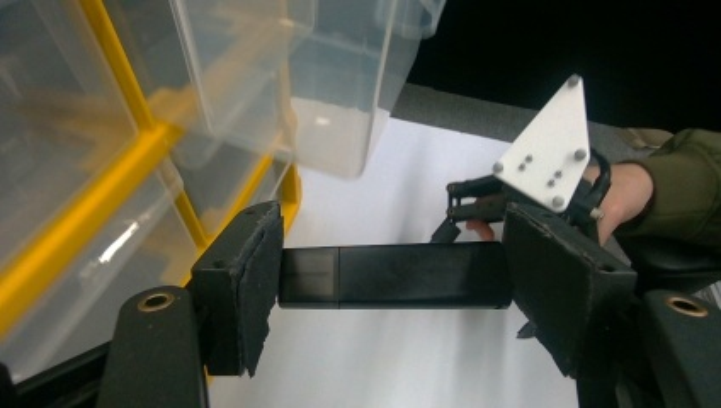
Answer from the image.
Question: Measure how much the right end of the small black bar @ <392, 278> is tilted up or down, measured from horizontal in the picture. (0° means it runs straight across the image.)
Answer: 1 deg up

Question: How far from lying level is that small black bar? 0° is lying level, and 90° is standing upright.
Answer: 7 deg

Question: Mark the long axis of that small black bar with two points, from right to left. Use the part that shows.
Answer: <510, 275> and <279, 280>

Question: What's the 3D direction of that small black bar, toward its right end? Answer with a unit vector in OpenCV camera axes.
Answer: [1.00, -0.03, -0.04]

